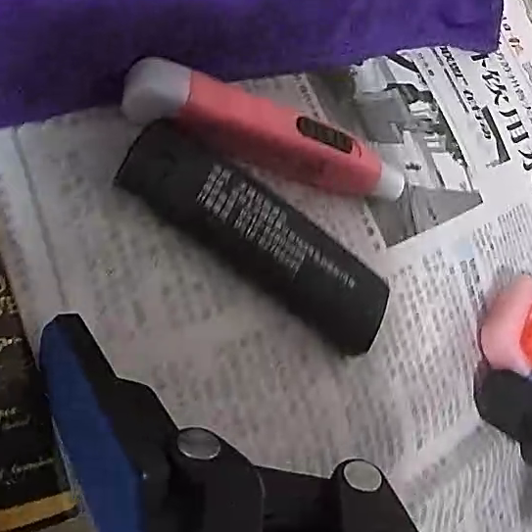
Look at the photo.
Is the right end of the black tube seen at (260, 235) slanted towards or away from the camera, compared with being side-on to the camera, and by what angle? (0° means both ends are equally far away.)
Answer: away by 16 degrees
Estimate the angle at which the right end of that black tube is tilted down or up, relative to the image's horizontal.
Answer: down by 36 degrees
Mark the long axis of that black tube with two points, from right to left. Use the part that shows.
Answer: (382, 328) and (132, 147)
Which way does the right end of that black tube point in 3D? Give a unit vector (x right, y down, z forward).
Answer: x=0.79, y=0.54, z=0.29
